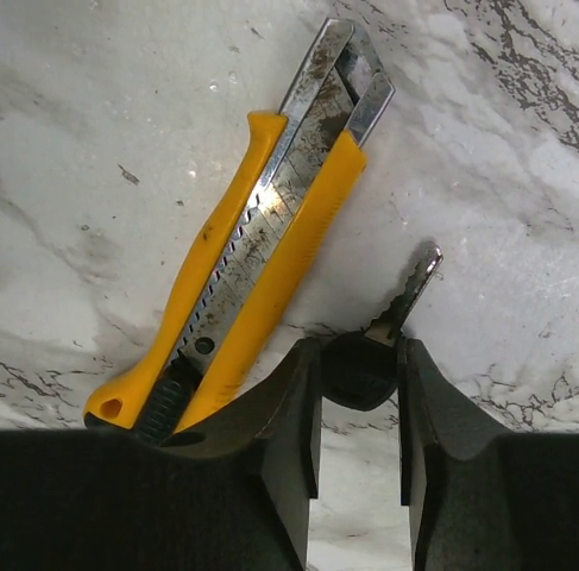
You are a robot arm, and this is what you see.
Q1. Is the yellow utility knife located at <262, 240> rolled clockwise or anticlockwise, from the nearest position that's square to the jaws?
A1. clockwise

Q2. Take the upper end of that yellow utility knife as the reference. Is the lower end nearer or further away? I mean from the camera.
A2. further away

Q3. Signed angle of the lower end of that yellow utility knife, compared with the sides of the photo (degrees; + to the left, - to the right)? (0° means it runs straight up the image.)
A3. 29

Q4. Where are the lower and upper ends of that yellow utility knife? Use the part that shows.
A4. <147, 449> and <375, 37>

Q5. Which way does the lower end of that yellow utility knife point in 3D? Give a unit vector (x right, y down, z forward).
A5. [-0.45, 0.75, 0.48]

